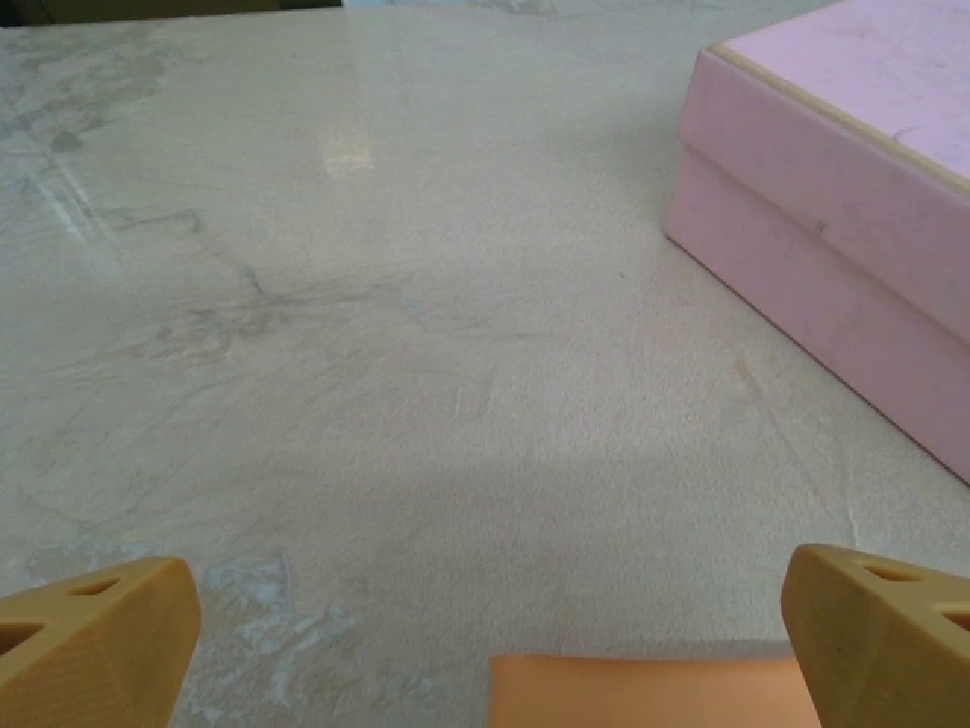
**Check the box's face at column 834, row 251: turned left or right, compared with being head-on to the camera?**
left

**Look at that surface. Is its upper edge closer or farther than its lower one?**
closer

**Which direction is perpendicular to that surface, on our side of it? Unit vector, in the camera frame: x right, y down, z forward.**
(-0.85, 0.46, -0.25)

